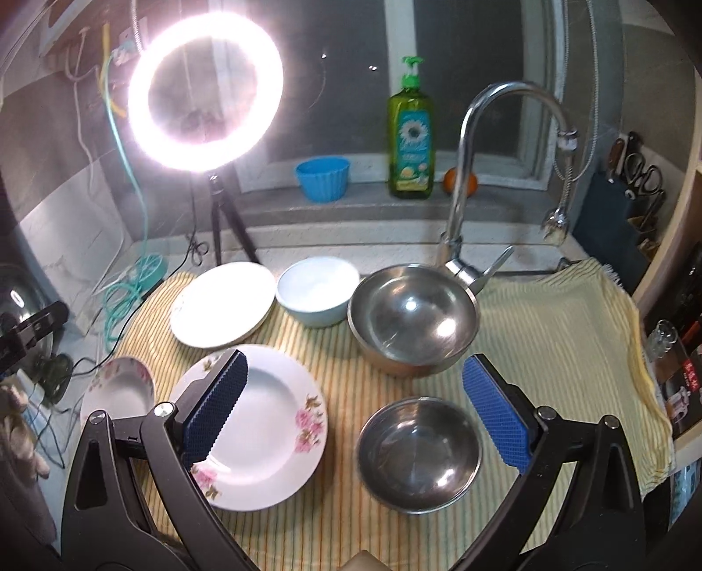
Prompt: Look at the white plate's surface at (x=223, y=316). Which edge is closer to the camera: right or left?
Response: Right

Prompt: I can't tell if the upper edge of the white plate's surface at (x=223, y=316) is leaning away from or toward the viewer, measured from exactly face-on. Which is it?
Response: Away

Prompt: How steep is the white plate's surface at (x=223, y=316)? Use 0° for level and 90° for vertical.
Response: 3°

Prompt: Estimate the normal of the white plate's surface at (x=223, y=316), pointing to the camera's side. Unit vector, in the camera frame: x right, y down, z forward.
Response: [-0.07, -0.76, -0.64]

